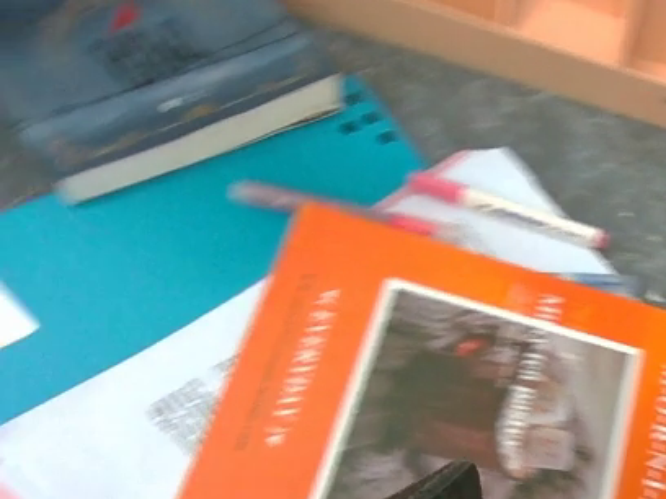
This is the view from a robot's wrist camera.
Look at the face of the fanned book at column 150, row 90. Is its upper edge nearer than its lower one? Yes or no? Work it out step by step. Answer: Normal (right, down, forward): (-0.16, -0.55, -0.82)
Result: No
